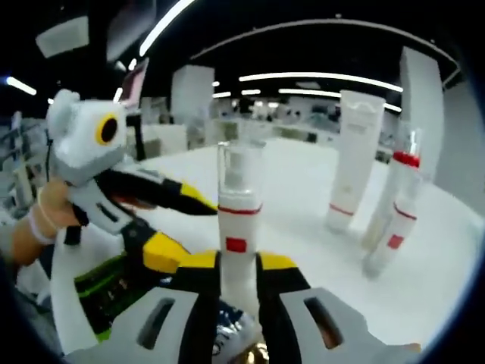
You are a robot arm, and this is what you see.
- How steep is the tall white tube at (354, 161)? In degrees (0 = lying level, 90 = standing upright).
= 84 degrees
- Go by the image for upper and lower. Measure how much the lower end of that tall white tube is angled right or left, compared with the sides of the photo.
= left by 9 degrees
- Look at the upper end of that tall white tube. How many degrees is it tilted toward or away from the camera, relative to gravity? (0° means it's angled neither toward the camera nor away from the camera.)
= away by 4 degrees
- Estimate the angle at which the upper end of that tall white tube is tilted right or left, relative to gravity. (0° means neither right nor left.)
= left by 4 degrees
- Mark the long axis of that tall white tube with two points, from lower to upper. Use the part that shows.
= (336, 229) and (358, 92)
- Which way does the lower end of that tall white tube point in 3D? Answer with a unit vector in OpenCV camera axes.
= x=-0.04, y=0.95, z=0.32
